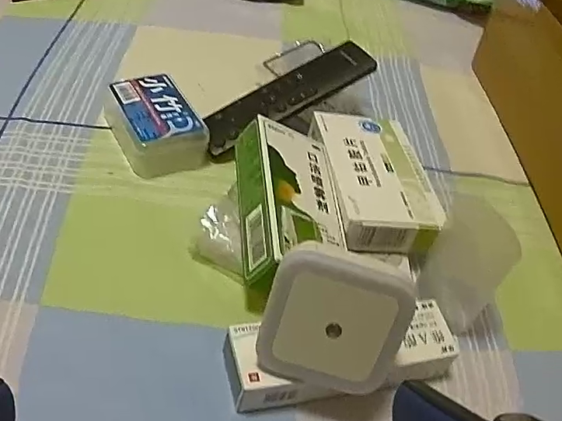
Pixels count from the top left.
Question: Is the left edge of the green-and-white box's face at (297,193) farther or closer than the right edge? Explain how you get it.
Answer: Normal (right, down, forward): x=0.58, y=-0.55, z=-0.59
Result: Closer

